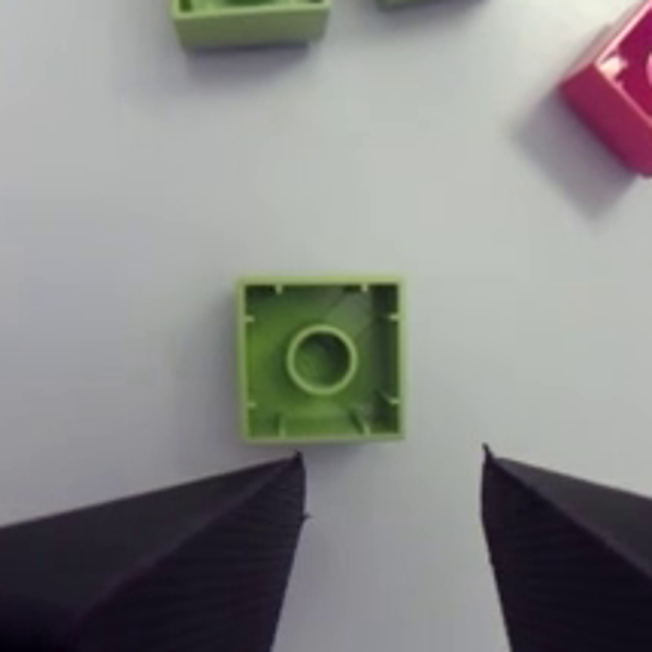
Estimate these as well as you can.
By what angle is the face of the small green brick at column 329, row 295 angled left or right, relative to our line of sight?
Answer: 2° right
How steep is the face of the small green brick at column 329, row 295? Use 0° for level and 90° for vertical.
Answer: 5°
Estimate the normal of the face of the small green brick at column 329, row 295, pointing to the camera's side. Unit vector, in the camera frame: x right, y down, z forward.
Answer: (0.02, -0.01, -1.00)
